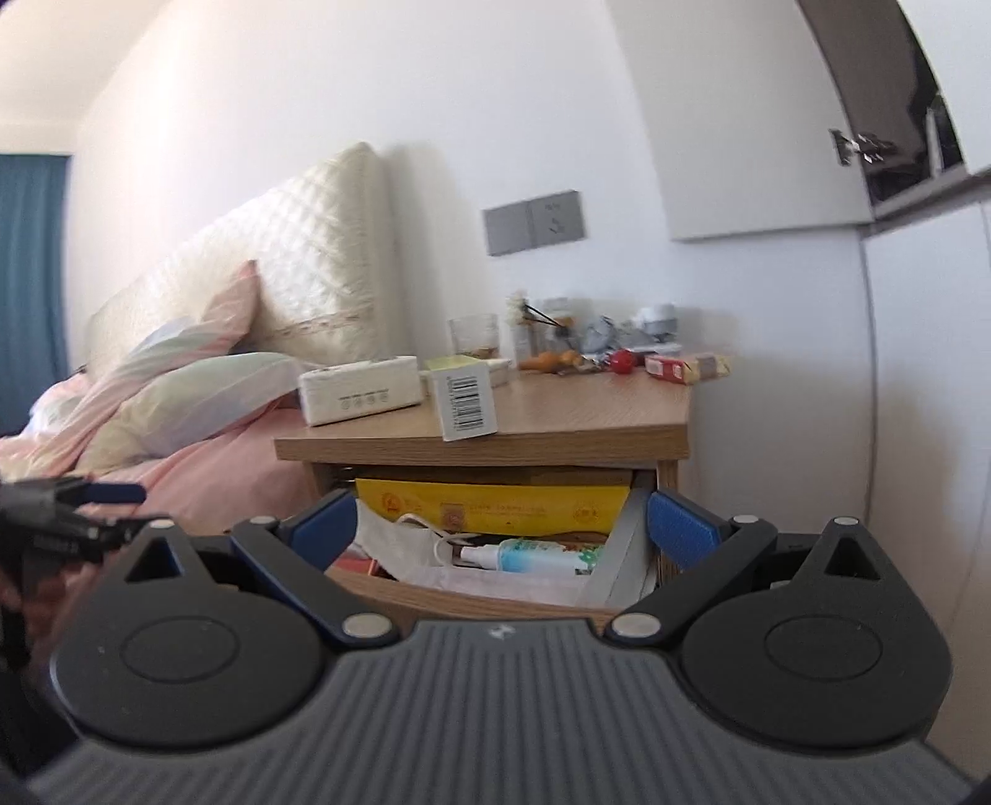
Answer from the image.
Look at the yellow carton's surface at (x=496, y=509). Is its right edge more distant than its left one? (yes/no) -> no
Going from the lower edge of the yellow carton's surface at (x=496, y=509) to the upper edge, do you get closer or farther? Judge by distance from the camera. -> closer
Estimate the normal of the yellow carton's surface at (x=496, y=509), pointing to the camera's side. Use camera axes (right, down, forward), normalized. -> x=-0.33, y=0.16, z=-0.93
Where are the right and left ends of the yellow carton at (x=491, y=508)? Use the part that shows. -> (x=627, y=513) and (x=355, y=496)
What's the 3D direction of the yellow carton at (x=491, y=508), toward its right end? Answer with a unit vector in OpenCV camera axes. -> x=0.94, y=-0.02, z=-0.34
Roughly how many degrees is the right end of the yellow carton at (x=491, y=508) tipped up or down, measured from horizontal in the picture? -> 4° down
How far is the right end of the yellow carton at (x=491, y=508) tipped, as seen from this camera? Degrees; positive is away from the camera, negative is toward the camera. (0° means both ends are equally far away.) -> -22
